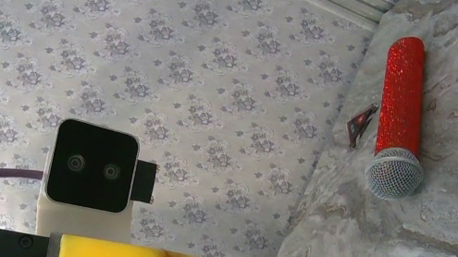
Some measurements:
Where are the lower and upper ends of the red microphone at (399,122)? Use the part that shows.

(391,199) and (407,37)

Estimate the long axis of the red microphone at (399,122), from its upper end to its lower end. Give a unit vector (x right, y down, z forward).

(-0.27, 0.69, -0.67)

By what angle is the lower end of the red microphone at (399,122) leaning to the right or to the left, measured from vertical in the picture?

Left by 6°.

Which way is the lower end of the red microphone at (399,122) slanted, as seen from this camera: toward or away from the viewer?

Toward.

